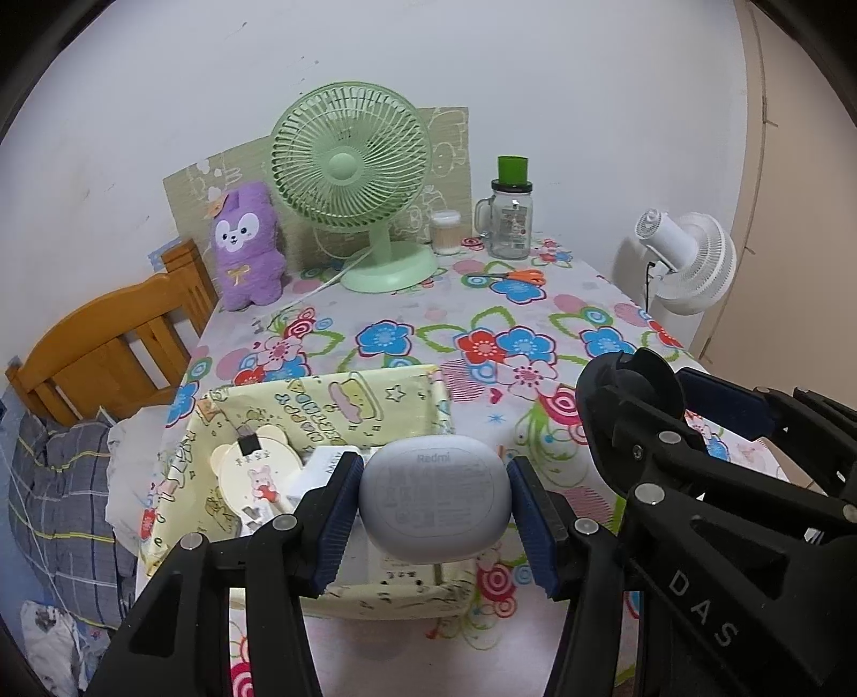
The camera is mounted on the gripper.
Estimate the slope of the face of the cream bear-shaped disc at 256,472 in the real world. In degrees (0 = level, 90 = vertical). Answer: 52 degrees
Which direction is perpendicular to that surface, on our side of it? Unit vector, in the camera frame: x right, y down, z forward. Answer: x=0.57, y=-0.20, z=-0.80
